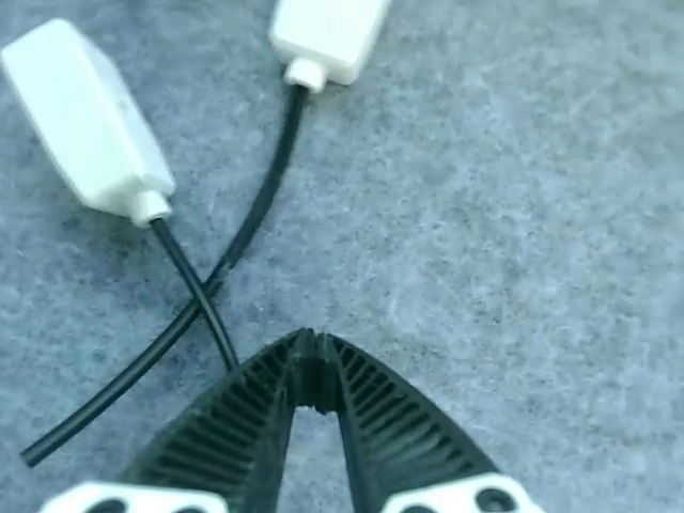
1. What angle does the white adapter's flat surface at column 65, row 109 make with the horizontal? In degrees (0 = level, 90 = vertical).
5°
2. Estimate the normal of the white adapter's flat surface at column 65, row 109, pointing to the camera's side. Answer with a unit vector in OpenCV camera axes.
(0.04, -0.06, -1.00)
